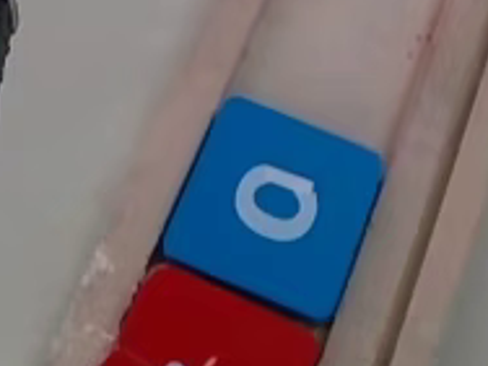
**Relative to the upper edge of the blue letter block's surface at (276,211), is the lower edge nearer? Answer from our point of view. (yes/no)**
yes

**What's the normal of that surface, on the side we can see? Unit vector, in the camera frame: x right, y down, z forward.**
x=0.09, y=-0.24, z=-0.97

